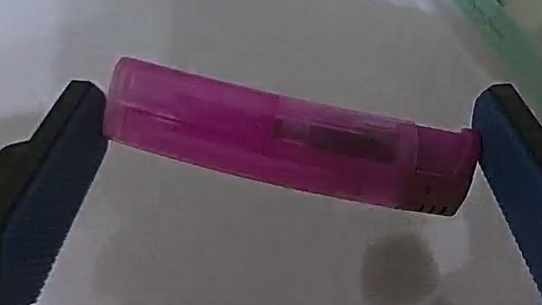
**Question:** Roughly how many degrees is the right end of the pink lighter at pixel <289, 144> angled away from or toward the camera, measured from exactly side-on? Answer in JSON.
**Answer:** {"direction": "none", "degrees": 0}

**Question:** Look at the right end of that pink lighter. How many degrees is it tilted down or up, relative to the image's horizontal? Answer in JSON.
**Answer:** {"direction": "down", "degrees": 15}

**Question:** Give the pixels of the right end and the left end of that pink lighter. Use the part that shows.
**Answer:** <474, 184> and <108, 88>

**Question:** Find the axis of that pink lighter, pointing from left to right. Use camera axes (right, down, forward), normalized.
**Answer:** [0.96, 0.27, -0.02]

